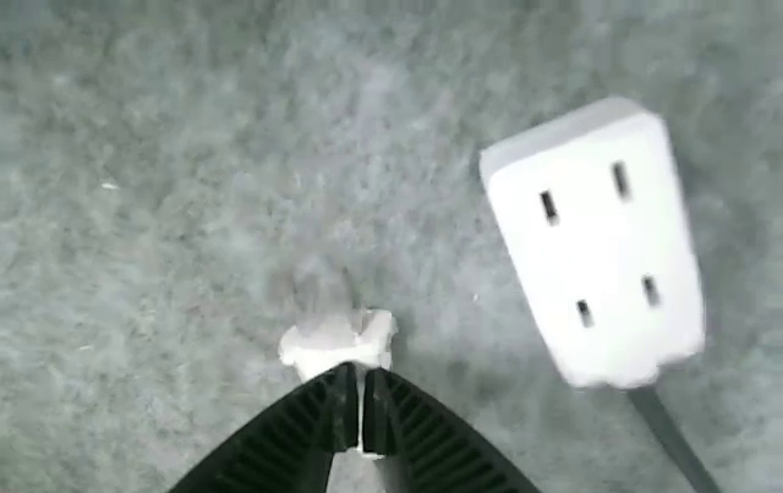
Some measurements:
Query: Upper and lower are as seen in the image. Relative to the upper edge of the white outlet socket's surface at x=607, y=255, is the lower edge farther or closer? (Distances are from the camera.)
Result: farther
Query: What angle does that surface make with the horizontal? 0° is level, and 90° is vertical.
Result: 1 deg
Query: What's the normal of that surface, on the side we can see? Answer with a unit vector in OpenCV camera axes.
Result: x=-0.09, y=0.36, z=-0.93
